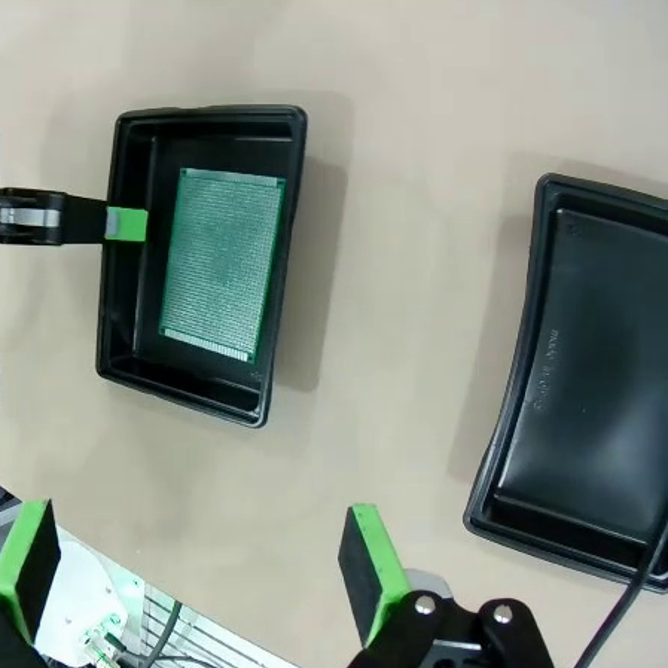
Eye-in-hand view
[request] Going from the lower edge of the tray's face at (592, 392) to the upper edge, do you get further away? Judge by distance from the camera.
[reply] Nope
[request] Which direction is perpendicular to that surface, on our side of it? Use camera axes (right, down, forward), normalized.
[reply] [-0.36, 0.11, -0.93]
